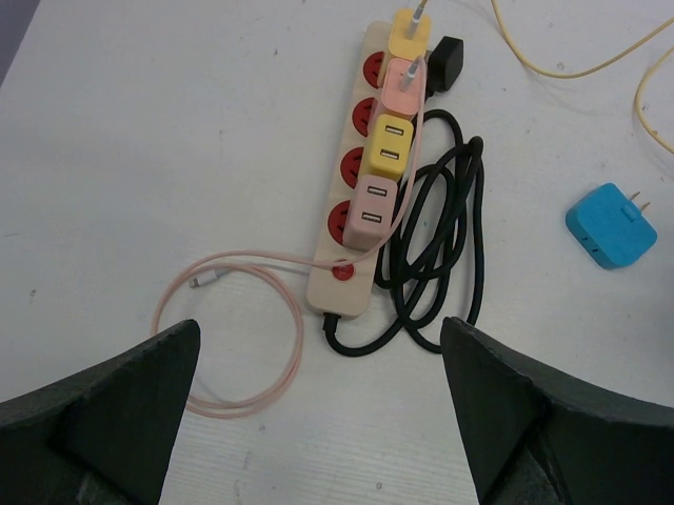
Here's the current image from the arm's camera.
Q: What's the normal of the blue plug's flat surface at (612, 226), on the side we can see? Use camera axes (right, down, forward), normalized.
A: (0.09, -0.21, -0.97)
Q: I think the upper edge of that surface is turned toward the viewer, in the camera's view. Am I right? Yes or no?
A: no
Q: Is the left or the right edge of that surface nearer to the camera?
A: left
